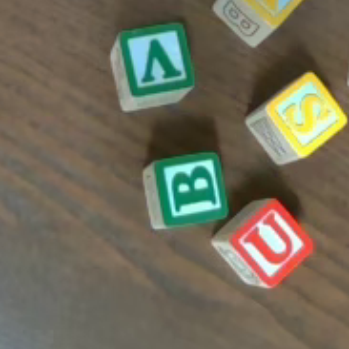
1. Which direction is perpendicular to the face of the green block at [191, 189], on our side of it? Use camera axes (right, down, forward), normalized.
(0.17, -0.10, -0.98)
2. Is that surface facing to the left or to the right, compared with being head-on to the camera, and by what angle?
11 degrees to the right
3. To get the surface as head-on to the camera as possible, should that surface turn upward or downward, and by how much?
turn it 5 degrees downward
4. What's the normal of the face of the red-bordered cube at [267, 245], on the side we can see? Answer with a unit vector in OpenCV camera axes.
(0.19, -0.10, -0.98)
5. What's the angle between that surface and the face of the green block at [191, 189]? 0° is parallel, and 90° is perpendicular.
1 degree
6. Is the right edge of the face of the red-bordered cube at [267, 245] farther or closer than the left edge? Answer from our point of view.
farther
